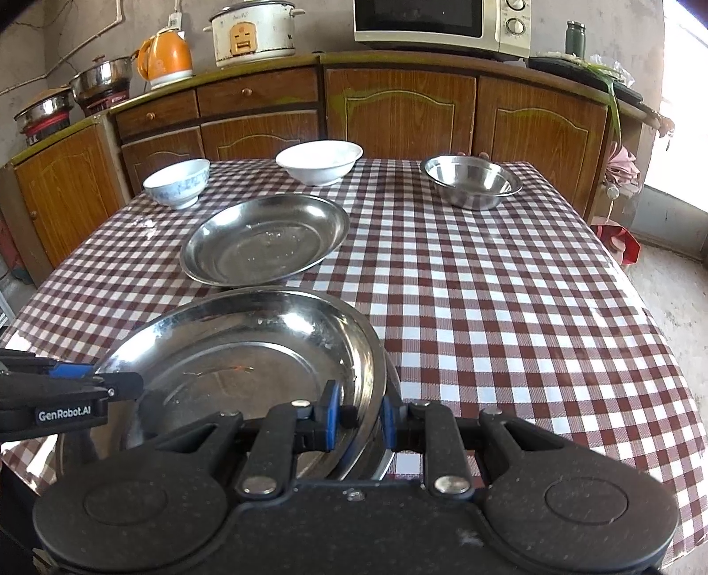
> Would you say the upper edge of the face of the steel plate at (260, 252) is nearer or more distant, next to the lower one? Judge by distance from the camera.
More distant
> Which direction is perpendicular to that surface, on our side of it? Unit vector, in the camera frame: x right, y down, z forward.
(-0.05, -0.76, -0.65)
